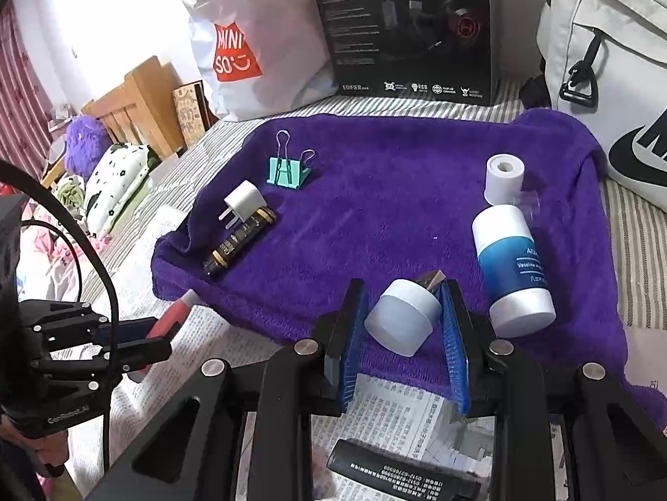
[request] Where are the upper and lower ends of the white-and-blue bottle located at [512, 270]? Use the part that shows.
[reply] [494, 206] and [528, 334]
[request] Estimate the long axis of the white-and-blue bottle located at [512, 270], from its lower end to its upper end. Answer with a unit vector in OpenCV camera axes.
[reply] (0.10, -0.82, 0.56)
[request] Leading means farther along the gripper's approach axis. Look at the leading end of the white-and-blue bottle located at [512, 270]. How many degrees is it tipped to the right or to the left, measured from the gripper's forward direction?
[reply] 3 degrees left
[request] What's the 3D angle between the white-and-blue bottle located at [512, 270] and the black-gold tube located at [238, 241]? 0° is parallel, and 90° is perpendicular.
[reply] 38 degrees
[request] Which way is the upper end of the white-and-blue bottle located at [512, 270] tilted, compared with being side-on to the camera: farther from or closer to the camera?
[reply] farther
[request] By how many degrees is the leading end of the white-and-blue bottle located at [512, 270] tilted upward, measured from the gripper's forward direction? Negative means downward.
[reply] 33
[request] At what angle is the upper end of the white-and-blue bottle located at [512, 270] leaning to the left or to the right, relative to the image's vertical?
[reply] 15 degrees left
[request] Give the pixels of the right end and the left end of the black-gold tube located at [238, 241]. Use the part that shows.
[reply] [271, 209] and [206, 273]
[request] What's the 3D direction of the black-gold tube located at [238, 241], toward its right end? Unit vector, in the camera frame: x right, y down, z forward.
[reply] (0.66, -0.70, 0.27)
